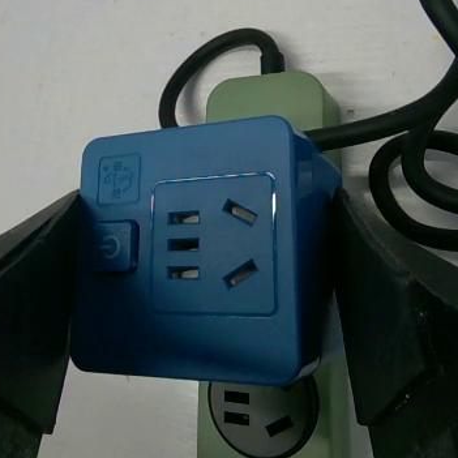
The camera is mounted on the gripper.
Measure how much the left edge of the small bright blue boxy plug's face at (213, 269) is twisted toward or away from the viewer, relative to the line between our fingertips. 21° away from the viewer
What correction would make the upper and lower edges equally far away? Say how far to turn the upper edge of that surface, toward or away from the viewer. turn it 4° toward the viewer
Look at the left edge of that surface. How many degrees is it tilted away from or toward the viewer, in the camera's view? 24° away from the viewer
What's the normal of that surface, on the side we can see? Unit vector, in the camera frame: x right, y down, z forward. [-0.37, -0.13, -0.92]
